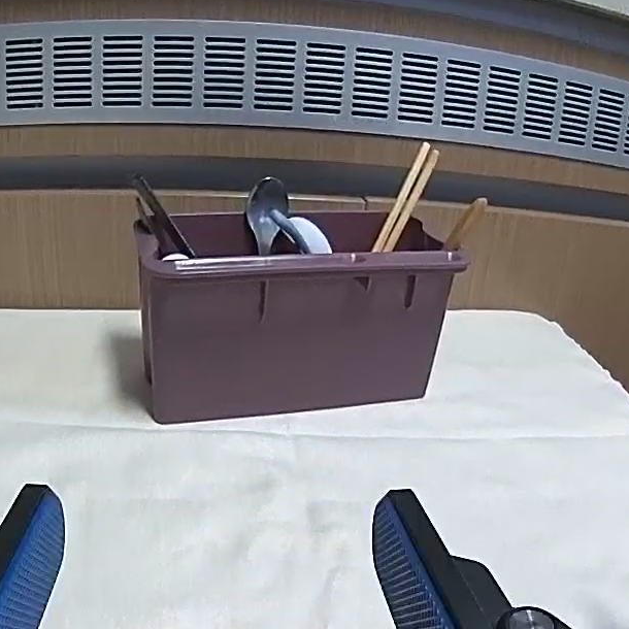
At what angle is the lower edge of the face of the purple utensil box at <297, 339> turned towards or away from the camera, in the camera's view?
33 degrees away.

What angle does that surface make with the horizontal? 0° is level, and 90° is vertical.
87 degrees.

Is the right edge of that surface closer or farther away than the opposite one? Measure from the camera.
Farther away.

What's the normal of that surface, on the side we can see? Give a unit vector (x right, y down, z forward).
(0.32, 0.49, -0.81)

